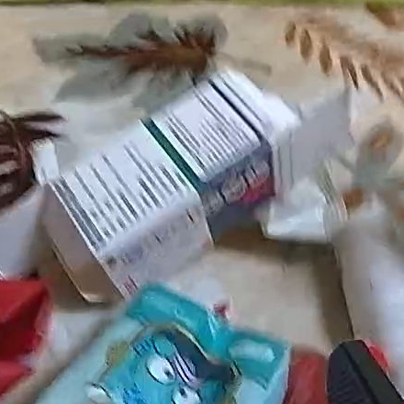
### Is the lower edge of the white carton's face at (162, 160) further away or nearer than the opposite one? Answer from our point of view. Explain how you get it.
Normal (right, down, forward): x=-0.05, y=-0.41, z=-0.91
Result: Nearer.

